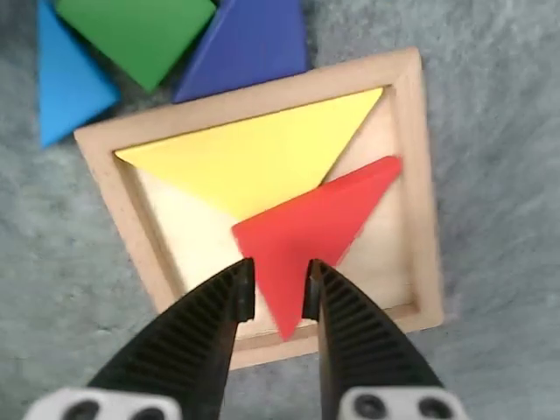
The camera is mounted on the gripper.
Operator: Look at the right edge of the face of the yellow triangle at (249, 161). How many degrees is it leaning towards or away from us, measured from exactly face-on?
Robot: away from us by 2 degrees
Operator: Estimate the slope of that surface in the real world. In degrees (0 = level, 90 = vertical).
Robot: 5 degrees
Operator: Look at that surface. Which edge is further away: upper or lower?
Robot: the lower edge
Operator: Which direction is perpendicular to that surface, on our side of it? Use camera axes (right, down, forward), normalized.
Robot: (0.11, 0.45, -0.89)
